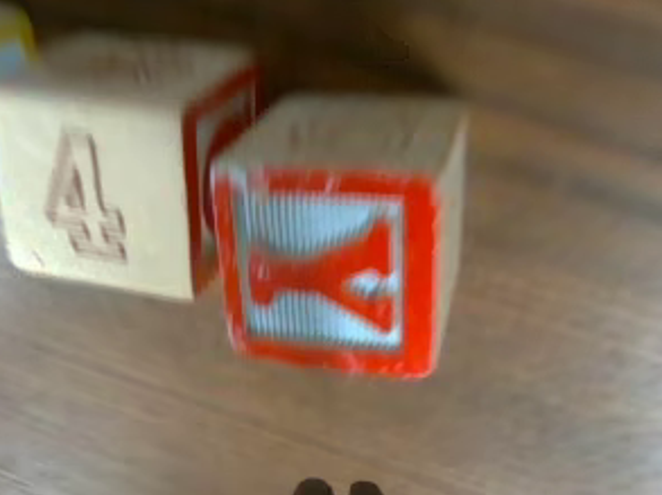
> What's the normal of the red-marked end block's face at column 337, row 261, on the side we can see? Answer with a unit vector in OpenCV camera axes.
(-0.21, 0.43, -0.88)
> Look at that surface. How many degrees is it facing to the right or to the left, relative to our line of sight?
left by 13°
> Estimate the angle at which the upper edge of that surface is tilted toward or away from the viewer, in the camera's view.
toward by 27°
